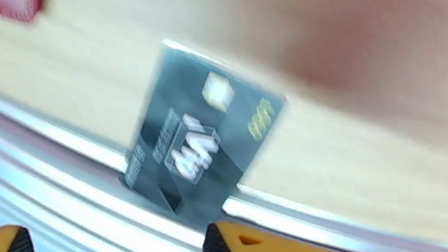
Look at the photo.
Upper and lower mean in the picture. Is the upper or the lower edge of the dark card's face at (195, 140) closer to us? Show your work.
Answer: Normal (right, down, forward): [-0.25, 0.50, -0.83]
Result: Upper
